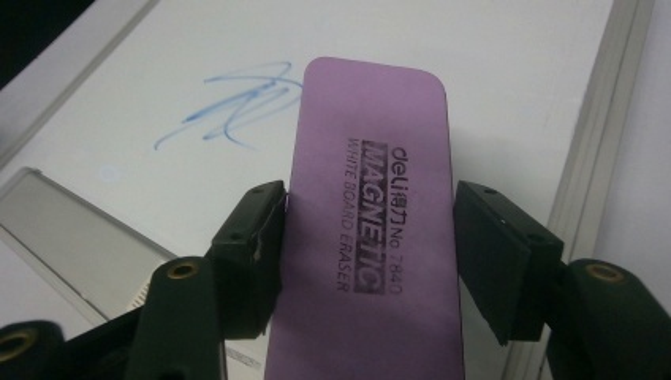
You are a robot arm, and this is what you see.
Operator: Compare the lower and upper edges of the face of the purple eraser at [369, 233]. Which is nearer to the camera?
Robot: the lower edge
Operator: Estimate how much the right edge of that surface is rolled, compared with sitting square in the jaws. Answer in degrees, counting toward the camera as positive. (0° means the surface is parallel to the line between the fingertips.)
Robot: -2
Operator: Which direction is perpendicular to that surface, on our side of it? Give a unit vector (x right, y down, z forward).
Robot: [0.04, -0.36, -0.93]
